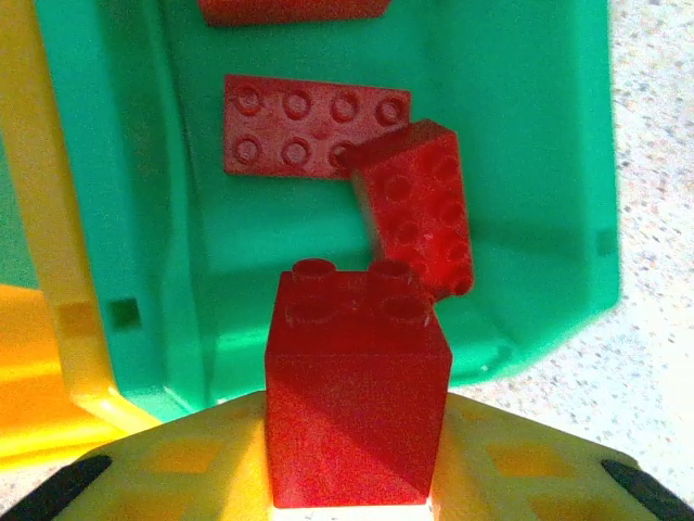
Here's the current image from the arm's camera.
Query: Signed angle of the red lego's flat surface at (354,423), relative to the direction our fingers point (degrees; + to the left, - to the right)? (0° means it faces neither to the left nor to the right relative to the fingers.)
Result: -3
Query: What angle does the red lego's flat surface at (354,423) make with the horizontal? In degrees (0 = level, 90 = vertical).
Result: 15 degrees.
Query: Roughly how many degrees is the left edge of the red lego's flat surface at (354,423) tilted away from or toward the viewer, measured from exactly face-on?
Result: 4 degrees toward.
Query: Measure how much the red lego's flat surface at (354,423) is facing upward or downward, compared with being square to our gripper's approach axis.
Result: 6 degrees up.
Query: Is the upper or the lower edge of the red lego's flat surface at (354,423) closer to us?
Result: Upper.
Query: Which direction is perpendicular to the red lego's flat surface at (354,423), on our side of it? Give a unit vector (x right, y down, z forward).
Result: x=0.04, y=0.36, z=-0.93
